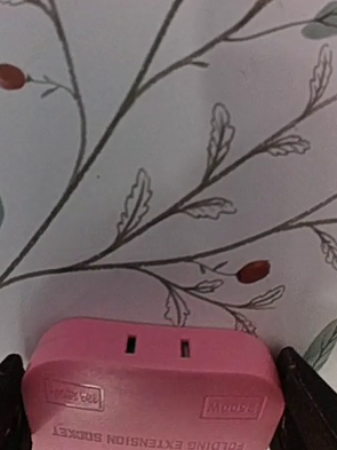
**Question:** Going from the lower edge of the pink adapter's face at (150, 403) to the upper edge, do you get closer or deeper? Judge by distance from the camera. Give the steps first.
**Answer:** Normal (right, down, forward): x=0.02, y=0.25, z=-0.97
Result: Closer.

